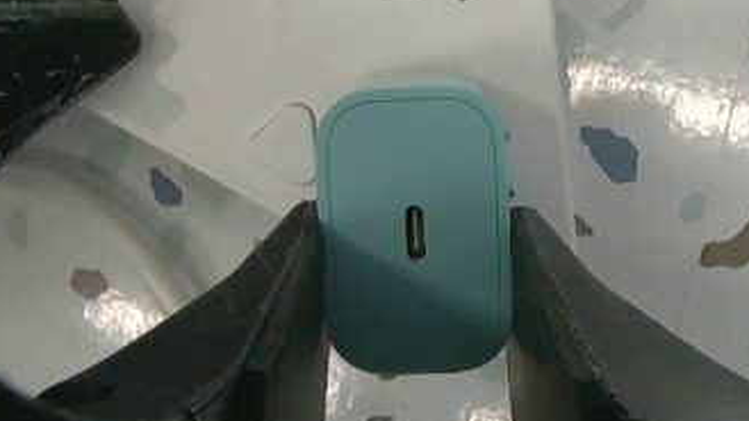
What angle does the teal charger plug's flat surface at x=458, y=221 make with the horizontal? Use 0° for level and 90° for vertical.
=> 13 degrees
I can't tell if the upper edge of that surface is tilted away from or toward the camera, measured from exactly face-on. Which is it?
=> Toward the camera
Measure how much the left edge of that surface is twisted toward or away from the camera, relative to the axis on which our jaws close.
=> 1 degree away from the camera
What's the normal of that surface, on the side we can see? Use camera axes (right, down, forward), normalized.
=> (-0.07, 0.22, -0.97)
